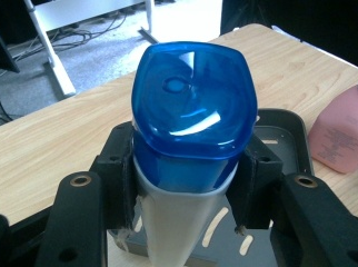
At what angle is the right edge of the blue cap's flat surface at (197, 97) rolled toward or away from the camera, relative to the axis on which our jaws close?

1 degree toward

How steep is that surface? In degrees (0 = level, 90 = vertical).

20 degrees

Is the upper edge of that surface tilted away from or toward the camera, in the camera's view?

Away

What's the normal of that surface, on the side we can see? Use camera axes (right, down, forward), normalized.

[0.06, -0.37, -0.93]

